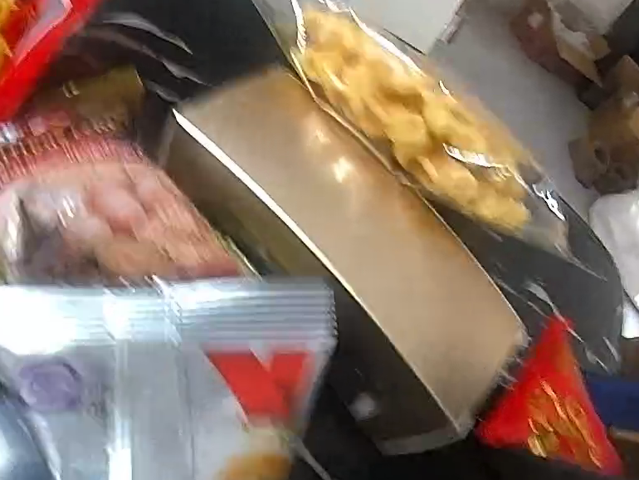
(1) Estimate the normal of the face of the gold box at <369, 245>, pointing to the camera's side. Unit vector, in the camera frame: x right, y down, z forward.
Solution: x=0.41, y=-0.49, z=-0.77
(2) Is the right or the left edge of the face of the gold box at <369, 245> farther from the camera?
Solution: right
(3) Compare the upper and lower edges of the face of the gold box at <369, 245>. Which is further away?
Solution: upper
